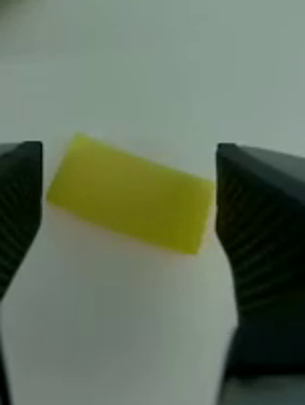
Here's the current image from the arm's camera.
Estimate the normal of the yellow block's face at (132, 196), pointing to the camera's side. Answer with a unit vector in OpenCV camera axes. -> (0.13, 0.07, -0.99)
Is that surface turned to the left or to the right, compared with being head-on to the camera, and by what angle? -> To the right by 4 degrees.
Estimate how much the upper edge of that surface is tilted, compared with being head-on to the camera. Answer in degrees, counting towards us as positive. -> 3
